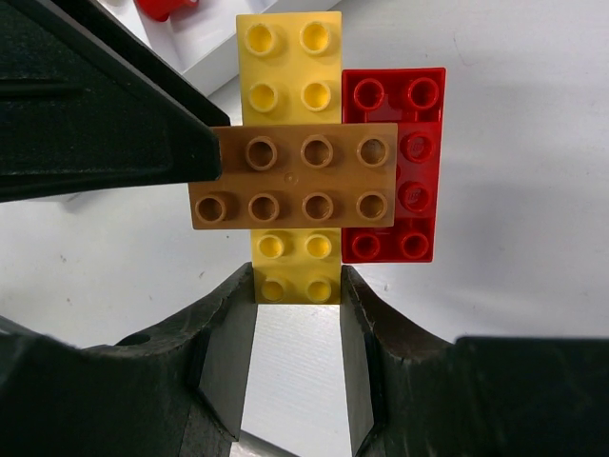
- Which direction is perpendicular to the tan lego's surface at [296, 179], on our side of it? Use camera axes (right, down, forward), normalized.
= (-0.09, 0.26, -0.96)
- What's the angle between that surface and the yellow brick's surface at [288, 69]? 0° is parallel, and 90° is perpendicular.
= 1°
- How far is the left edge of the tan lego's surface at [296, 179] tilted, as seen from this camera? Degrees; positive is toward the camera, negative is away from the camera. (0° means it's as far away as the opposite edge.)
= -6
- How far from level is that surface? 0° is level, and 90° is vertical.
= 22°
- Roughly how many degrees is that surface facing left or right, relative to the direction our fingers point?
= 4° left
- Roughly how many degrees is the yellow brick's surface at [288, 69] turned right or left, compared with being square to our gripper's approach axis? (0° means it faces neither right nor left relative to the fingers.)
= 4° left
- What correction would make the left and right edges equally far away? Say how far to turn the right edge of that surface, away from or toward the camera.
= turn it 8° away from the camera
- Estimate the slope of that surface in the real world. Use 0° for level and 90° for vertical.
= 21°
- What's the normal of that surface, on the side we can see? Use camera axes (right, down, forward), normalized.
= (-0.09, 0.26, -0.96)
